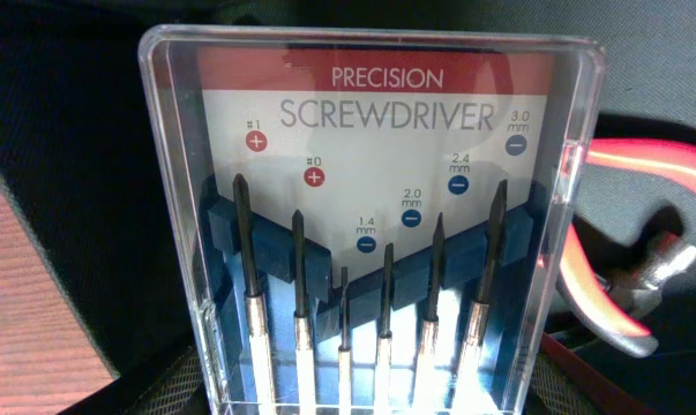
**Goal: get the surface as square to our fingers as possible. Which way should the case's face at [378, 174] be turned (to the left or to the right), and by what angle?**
0°.

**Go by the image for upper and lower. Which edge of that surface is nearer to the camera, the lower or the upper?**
Upper.

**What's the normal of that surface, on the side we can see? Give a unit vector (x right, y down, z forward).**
(-0.06, 0.32, -0.95)

